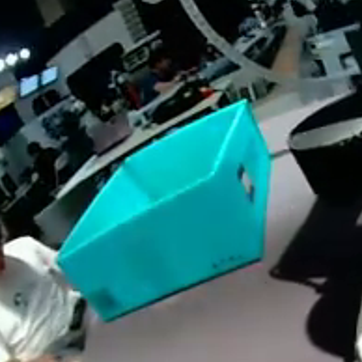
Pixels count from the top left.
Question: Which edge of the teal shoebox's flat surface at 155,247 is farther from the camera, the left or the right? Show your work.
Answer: Normal (right, down, forward): (-0.20, 0.44, -0.87)
Result: left

